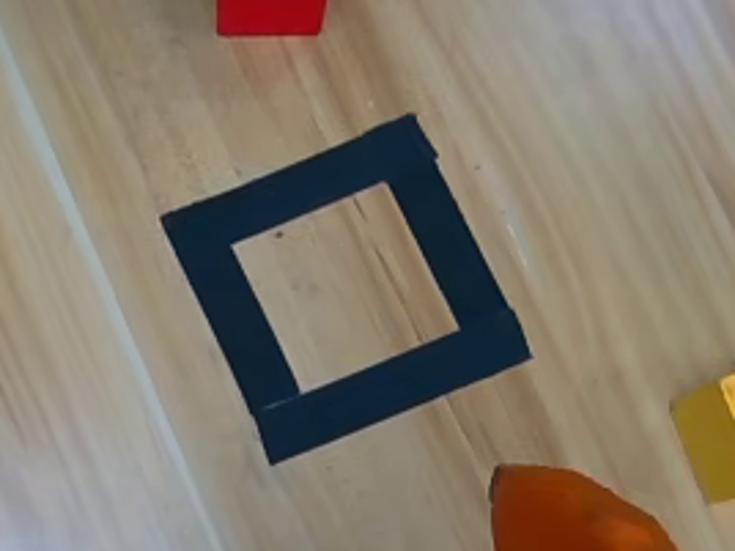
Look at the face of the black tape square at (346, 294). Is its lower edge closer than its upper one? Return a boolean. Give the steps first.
Normal (right, down, forward): (0.15, -0.29, -0.94)
Result: True
